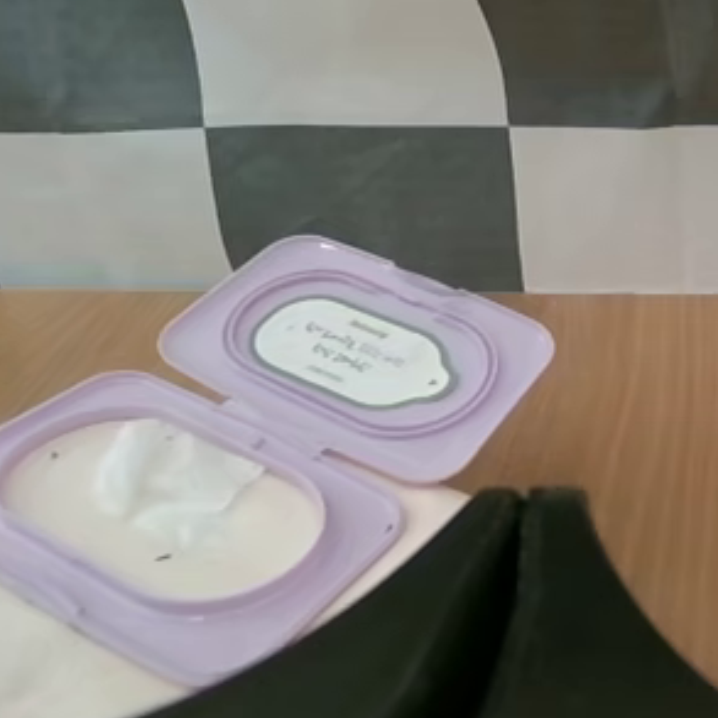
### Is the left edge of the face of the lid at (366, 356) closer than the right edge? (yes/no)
No

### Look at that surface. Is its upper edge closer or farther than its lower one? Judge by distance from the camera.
Farther

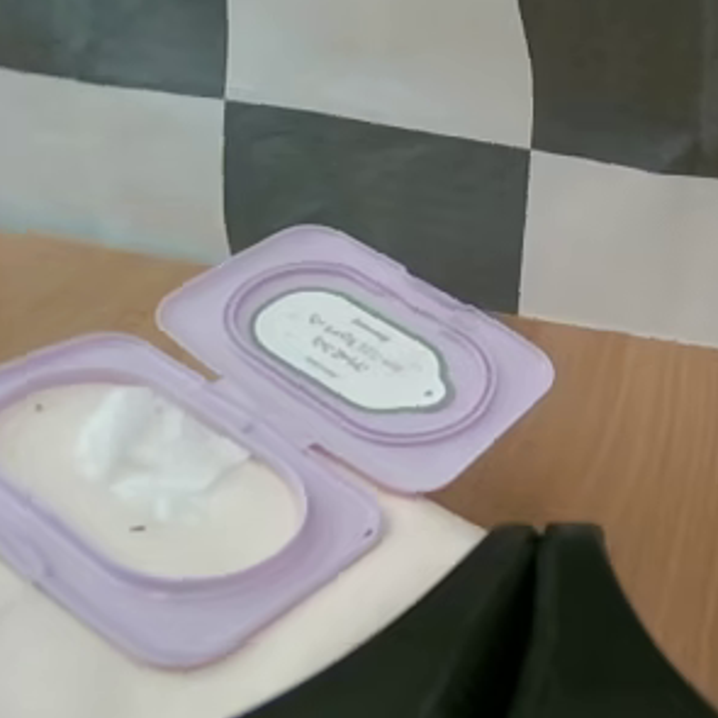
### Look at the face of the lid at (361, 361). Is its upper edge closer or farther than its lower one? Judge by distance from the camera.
Farther

